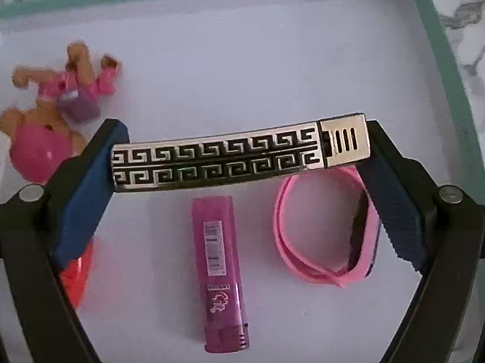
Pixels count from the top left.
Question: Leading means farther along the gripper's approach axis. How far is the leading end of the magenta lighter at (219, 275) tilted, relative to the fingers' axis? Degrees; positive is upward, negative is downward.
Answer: 44

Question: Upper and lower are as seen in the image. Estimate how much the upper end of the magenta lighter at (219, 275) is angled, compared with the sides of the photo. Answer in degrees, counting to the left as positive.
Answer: 8

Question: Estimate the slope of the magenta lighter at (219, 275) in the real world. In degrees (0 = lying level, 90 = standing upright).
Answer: 1 deg.

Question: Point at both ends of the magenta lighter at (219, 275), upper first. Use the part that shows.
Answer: (209, 196) and (231, 353)

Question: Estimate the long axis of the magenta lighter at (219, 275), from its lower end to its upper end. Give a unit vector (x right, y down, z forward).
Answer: [-0.13, -0.99, 0.10]

